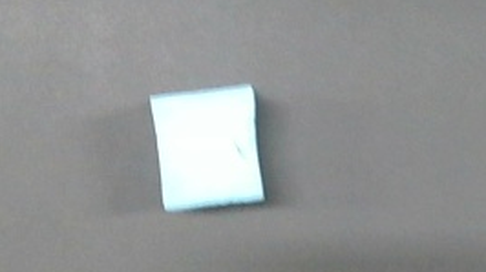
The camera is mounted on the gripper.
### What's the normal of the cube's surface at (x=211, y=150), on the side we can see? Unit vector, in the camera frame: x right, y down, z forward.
x=0.00, y=0.09, z=-1.00

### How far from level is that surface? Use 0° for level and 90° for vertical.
2°

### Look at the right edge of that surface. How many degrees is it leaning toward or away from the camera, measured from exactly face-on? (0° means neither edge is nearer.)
2° toward the camera

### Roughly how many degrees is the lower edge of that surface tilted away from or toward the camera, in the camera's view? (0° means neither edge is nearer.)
6° away from the camera

